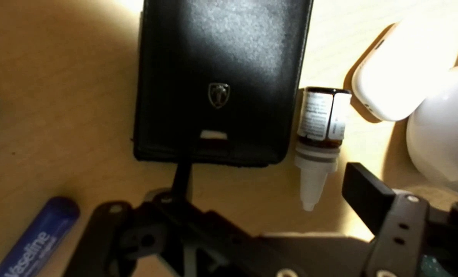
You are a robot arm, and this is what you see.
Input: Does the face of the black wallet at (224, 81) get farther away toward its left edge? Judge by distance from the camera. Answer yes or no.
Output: No
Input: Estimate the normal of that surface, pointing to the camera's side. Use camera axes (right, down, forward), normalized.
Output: [0.19, 0.20, -0.96]
